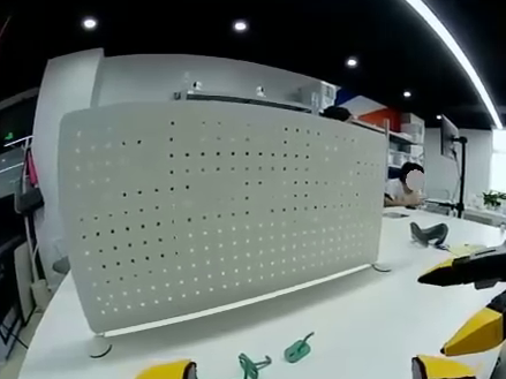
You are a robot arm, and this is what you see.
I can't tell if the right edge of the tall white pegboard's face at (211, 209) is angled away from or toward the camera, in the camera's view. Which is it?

Away from the camera

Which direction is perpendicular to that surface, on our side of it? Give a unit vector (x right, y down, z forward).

[0.42, 0.05, -0.91]

